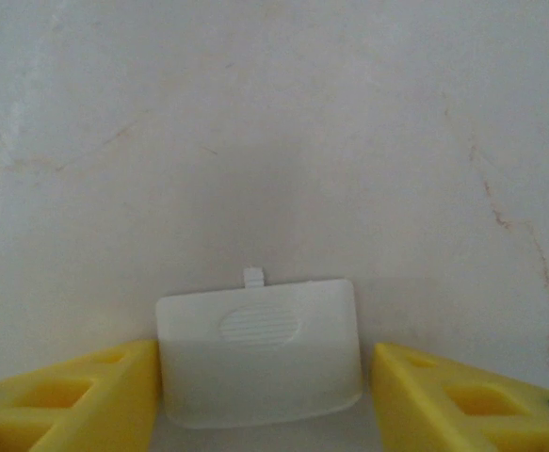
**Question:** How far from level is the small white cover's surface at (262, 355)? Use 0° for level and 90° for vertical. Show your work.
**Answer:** Normal (right, down, forward): [0.09, 0.10, -0.99]
Up: [0.09, 0.09, -0.99]
Result: 0 degrees

